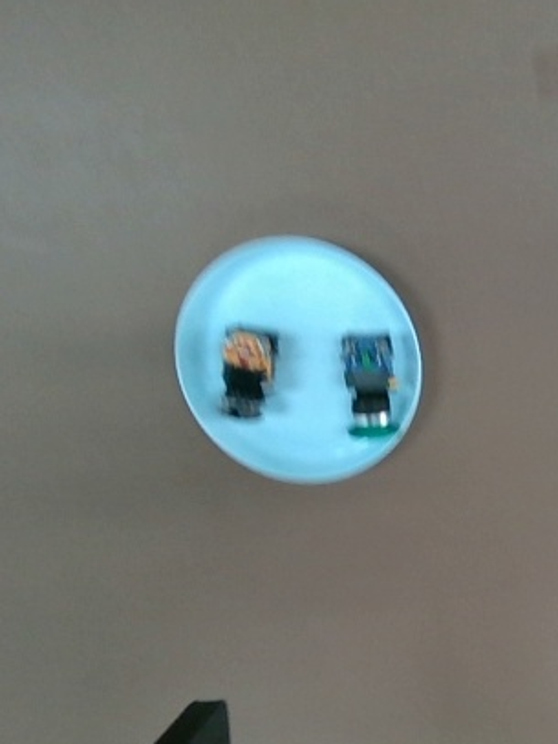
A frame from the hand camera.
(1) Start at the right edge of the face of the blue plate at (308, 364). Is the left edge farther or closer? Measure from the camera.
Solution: farther
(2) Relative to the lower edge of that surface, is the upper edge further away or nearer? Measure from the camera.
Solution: nearer
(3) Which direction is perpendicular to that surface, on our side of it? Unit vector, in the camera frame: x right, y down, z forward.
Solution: (-0.27, 0.24, -0.93)
